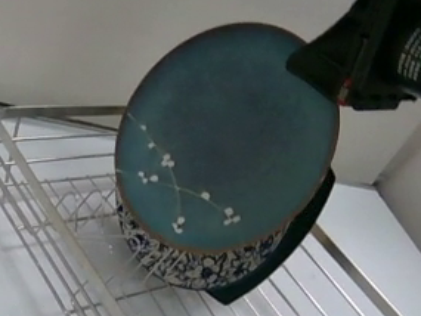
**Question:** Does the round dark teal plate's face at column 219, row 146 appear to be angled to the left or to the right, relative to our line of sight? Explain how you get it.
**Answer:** Normal (right, down, forward): (-0.31, -0.14, -0.94)
Result: to the left

